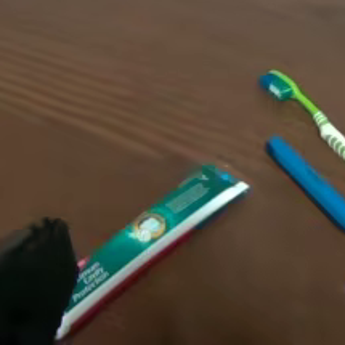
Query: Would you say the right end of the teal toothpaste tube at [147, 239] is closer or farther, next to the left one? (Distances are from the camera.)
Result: Farther.
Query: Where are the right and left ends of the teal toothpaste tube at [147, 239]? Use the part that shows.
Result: [232, 166] and [47, 325]
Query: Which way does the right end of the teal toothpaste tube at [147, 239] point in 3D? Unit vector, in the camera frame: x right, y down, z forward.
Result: [0.64, -0.48, 0.60]
